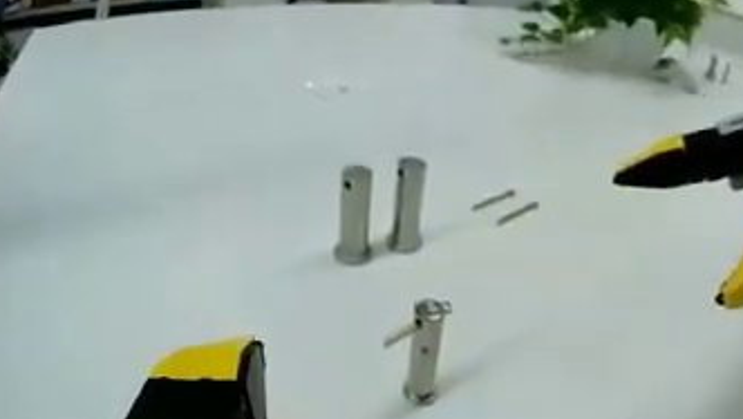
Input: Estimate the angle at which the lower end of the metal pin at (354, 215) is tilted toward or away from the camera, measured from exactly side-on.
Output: 34 degrees away
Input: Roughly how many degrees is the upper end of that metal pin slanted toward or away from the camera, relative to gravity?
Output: 0 degrees
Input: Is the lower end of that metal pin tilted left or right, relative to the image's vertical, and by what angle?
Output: 2 degrees left
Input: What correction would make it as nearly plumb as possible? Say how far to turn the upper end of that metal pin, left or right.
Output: 0 degrees
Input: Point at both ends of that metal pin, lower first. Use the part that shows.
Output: (354, 264) and (356, 166)
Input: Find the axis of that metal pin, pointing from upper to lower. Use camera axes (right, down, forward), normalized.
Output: (-0.05, 0.84, 0.55)
